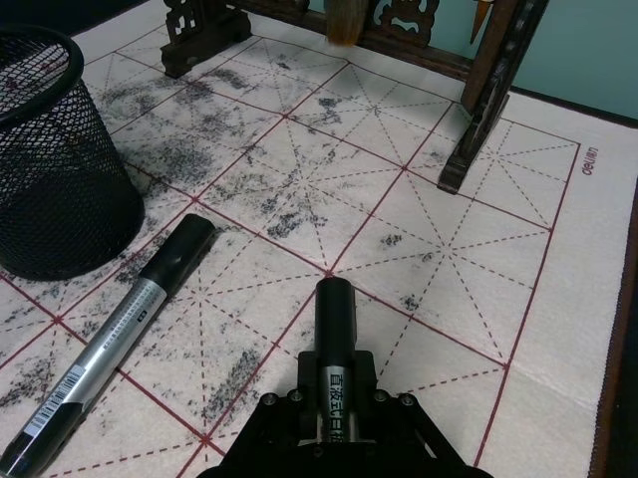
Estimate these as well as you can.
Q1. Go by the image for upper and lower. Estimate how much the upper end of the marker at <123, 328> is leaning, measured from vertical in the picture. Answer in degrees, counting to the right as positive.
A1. 38

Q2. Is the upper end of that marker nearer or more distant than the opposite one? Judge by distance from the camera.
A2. More distant

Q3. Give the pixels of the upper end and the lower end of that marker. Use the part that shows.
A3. <207, 220> and <7, 477>

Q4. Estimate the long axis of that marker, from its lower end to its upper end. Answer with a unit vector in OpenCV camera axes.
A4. x=0.39, y=-0.74, z=0.55

